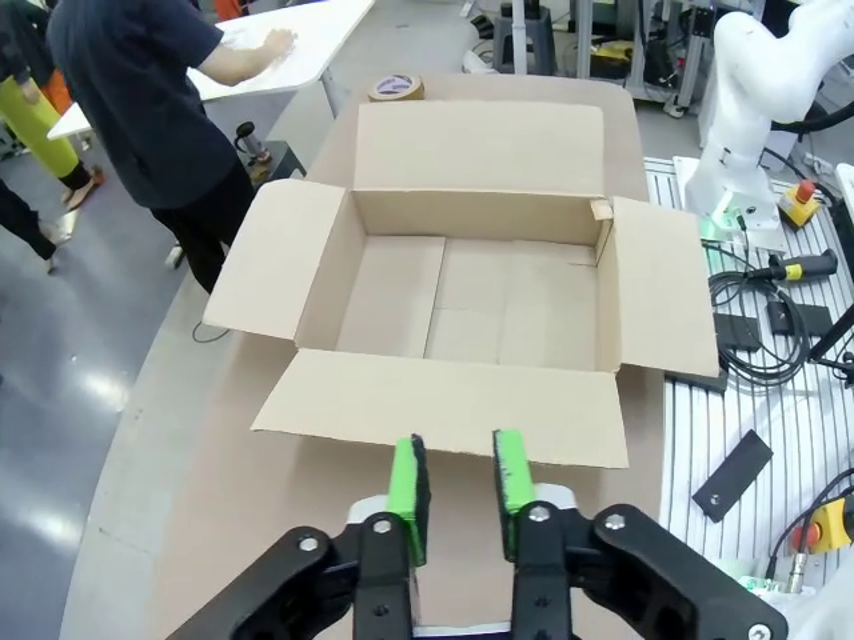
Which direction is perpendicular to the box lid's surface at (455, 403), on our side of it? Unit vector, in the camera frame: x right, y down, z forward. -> x=-0.03, y=-0.87, z=-0.49
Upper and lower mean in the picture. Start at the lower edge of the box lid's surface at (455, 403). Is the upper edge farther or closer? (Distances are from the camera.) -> farther
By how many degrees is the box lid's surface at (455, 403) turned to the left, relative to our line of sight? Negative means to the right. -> 0
